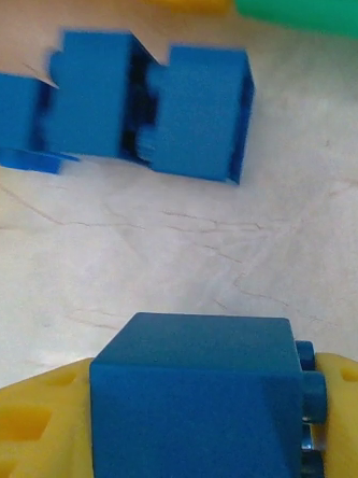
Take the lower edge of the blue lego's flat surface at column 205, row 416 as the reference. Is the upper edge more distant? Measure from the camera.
no

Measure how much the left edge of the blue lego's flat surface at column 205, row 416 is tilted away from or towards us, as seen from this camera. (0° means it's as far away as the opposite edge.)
5 degrees away

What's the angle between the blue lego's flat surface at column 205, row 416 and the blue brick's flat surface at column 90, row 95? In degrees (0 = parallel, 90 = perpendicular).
6 degrees

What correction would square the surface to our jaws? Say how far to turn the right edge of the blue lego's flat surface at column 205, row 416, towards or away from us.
turn it 4 degrees away from us

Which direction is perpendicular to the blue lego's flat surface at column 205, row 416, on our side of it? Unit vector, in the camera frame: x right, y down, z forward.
[-0.14, 0.10, -0.98]

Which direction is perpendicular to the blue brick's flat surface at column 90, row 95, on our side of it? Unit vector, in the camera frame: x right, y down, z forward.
[-0.23, 0.07, -0.97]

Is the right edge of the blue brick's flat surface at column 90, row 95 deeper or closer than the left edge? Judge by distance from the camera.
closer

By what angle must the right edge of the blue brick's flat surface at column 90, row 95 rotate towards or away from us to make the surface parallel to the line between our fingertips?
turn it 10 degrees away from us

